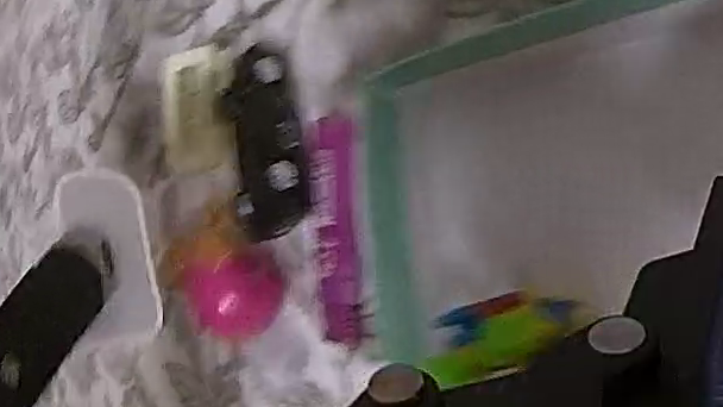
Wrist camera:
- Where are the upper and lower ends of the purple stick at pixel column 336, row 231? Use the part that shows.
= column 334, row 114 and column 347, row 348
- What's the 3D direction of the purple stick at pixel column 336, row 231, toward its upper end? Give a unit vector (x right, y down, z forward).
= [-0.01, -1.00, 0.03]
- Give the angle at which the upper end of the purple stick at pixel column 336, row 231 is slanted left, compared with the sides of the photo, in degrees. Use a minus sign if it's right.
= 3
